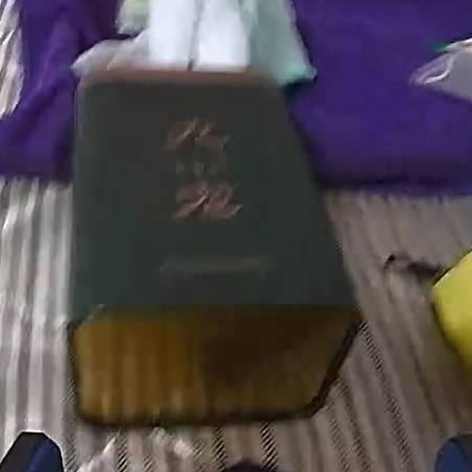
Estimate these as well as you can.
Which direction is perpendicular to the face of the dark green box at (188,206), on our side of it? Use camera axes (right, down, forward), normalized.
x=0.12, y=-0.70, z=-0.70
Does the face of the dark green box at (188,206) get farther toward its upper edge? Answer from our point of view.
yes
